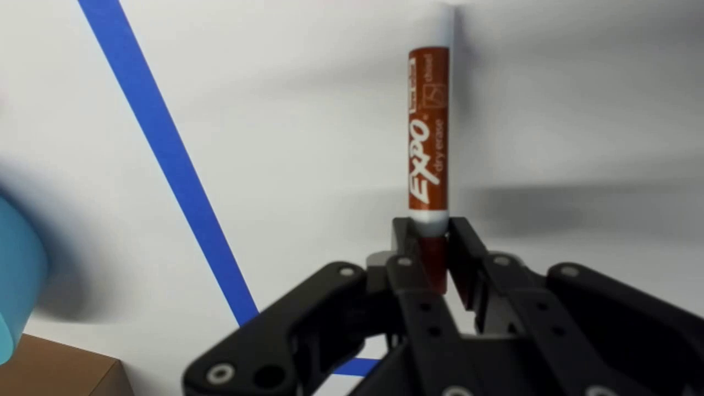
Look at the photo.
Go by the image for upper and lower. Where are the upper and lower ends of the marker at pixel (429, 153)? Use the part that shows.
(426, 1) and (431, 293)

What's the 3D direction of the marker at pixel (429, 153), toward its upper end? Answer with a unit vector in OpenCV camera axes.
[-0.03, -0.99, -0.10]

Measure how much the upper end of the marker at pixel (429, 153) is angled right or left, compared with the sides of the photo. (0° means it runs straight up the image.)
left by 1°

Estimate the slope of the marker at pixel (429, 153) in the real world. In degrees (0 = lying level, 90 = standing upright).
28°

